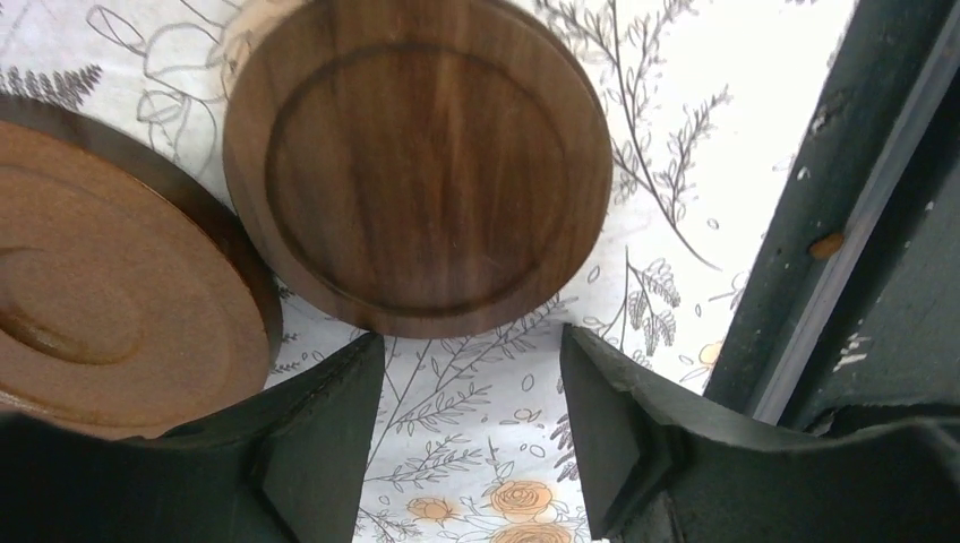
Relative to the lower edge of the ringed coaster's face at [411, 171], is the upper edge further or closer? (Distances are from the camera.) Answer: closer
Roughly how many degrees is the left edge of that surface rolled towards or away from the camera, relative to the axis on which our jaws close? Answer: towards the camera by 2 degrees
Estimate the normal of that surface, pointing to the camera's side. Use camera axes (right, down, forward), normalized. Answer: [0.03, 0.58, -0.82]
